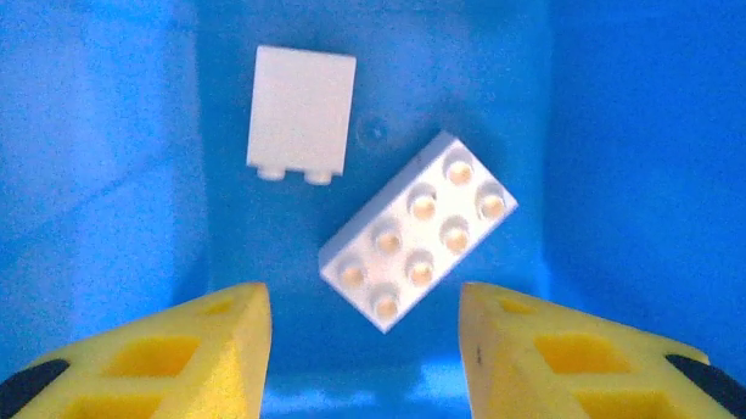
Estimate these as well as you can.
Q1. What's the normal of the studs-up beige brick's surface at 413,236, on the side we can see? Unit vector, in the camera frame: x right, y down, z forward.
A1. [0.12, 0.30, -0.95]

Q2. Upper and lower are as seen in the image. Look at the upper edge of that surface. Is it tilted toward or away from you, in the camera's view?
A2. toward me

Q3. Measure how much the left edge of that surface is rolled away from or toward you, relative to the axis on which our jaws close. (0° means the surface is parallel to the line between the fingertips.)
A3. 6 degrees toward me

